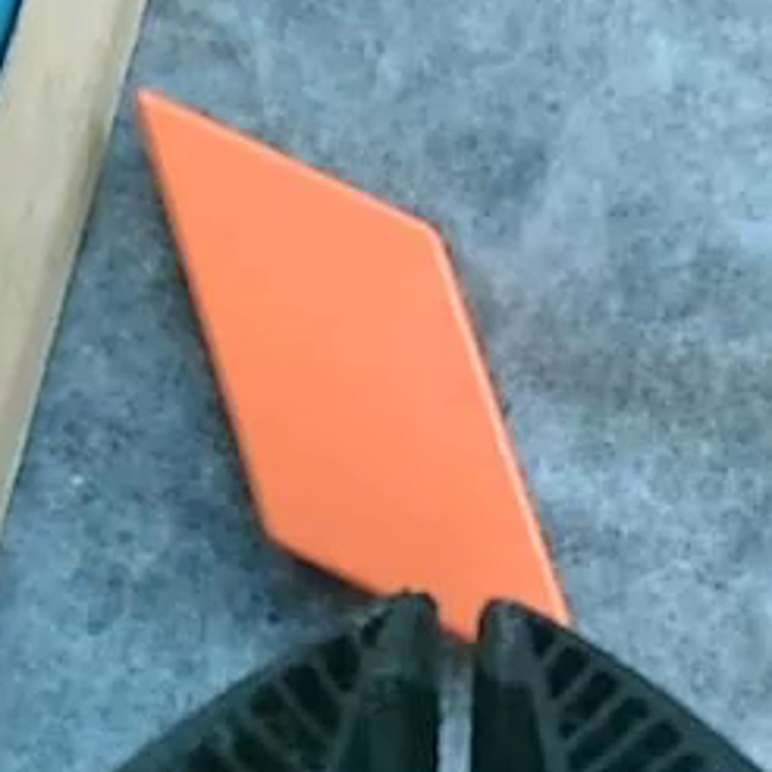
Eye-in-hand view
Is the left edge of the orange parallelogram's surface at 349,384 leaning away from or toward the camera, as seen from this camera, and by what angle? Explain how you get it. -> Normal (right, down, forward): (-0.01, -0.13, -0.99)
Result: away by 2 degrees
